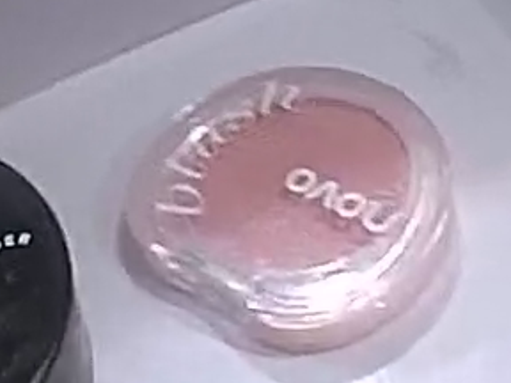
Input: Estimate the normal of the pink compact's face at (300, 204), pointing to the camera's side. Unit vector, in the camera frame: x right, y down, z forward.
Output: [-0.22, -0.59, -0.77]
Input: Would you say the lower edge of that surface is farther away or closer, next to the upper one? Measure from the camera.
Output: closer
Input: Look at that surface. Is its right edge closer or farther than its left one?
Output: closer
